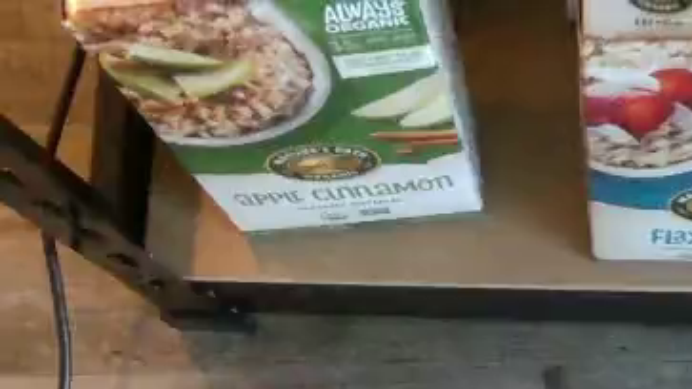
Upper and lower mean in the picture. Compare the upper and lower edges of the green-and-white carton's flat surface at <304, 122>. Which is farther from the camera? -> Lower
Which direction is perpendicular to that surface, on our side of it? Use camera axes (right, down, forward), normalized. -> [0.04, 0.91, -0.41]
